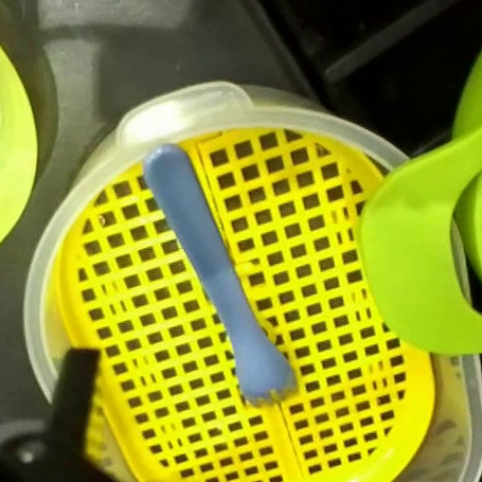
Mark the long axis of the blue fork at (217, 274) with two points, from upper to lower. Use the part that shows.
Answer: (158, 147) and (277, 401)
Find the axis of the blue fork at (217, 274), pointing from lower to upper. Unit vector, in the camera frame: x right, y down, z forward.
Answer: x=-0.28, y=-0.67, z=-0.69
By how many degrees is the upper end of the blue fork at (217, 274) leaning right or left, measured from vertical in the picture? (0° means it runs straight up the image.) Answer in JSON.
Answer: {"direction": "left", "degrees": 25}
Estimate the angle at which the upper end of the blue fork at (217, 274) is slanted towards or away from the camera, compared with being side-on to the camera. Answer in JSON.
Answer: {"direction": "towards", "degrees": 47}
